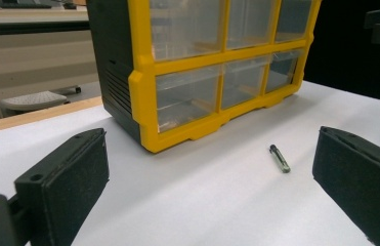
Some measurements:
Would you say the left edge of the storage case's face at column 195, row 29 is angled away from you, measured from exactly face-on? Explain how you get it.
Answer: Normal (right, down, forward): (0.64, 0.39, -0.66)
Result: no
